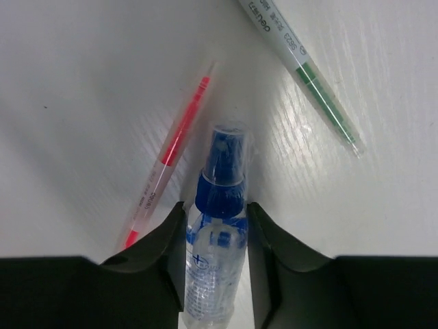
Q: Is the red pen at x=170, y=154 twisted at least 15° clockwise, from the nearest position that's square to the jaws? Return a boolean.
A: true
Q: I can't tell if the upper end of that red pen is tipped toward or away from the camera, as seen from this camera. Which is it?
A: toward the camera
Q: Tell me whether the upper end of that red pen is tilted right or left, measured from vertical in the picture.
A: right
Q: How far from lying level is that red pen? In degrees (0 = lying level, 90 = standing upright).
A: 0°
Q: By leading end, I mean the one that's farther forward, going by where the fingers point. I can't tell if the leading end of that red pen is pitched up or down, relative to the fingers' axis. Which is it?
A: up
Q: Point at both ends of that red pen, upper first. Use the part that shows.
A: x=215, y=62 and x=125, y=249
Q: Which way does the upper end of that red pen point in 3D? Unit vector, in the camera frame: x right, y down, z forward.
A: [0.46, -0.77, -0.44]
